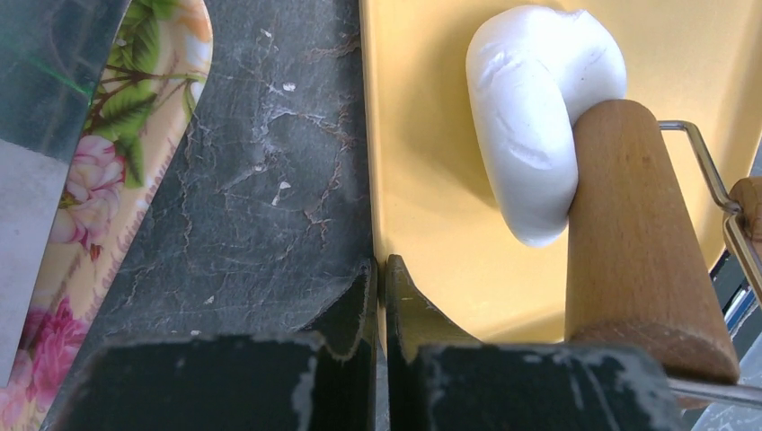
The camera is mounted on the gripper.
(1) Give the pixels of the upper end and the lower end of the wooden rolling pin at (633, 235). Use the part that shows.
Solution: (612, 99) and (655, 382)
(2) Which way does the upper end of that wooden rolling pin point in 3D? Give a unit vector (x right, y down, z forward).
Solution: (0.32, -0.69, 0.65)
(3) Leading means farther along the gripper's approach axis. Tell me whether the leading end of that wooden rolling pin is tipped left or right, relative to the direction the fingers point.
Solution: right
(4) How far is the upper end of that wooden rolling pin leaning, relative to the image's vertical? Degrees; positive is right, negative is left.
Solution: -9
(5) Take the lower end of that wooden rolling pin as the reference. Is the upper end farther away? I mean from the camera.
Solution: yes
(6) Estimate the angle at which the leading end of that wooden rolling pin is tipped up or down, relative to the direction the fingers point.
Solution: down by 4°
